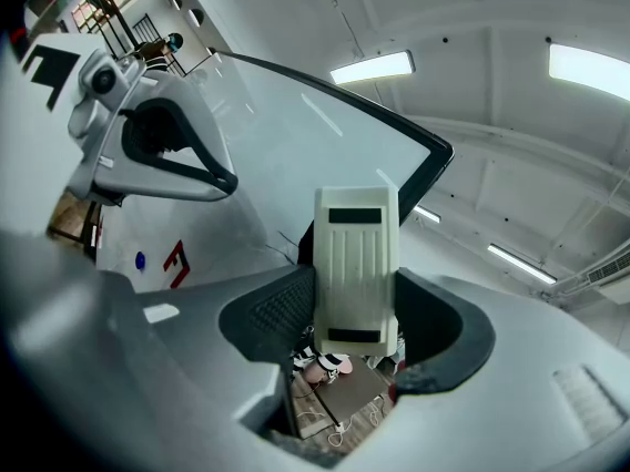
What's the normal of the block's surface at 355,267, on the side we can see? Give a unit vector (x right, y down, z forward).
(-0.33, 0.04, -0.94)
